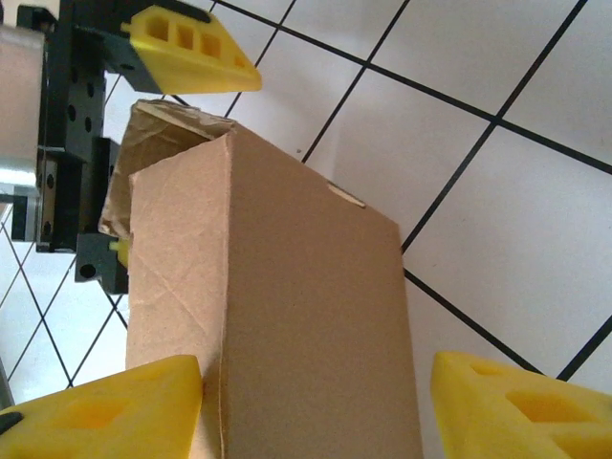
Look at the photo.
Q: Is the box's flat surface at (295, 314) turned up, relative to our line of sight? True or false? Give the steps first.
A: Normal (right, down, forward): [0.84, -0.21, -0.50]
Result: true
